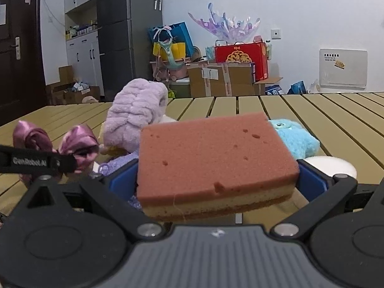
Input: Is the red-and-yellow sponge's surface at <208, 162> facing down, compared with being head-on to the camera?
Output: No.
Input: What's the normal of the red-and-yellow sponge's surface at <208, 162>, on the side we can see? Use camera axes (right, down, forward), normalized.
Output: (-0.09, -0.71, -0.70)
